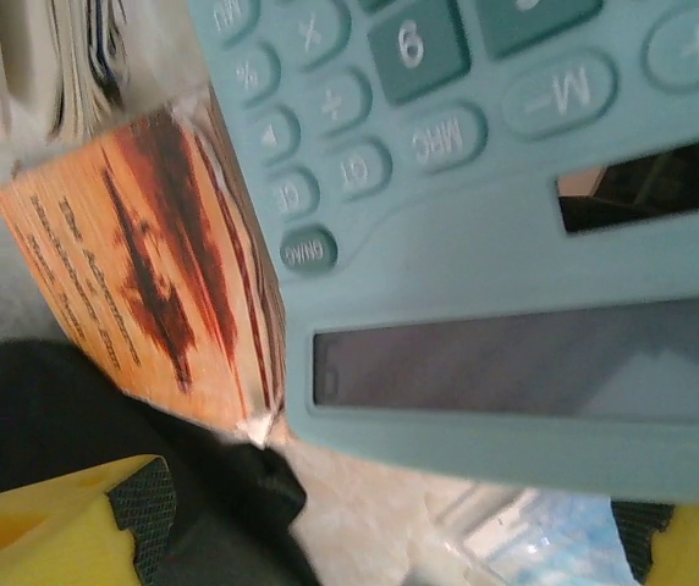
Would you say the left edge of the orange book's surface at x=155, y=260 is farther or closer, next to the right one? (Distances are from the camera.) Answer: farther
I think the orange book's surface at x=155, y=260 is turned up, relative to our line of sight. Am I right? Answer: no
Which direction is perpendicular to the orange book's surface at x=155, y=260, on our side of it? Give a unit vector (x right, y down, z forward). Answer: x=-0.63, y=0.36, z=-0.69
